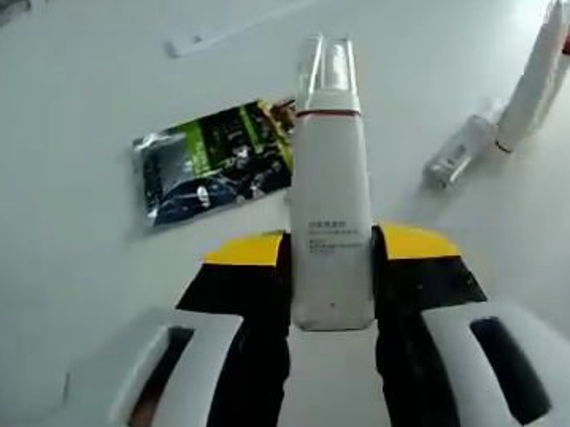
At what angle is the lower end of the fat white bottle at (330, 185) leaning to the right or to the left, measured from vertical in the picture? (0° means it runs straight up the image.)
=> 1 deg to the right
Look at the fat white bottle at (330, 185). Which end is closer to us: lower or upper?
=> The lower end
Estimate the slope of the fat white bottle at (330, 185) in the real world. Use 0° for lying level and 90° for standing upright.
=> 12 deg
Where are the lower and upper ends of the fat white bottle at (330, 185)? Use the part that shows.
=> (333, 330) and (326, 37)
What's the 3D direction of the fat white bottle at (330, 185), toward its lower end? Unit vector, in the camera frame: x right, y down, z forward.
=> x=-0.04, y=0.97, z=-0.25
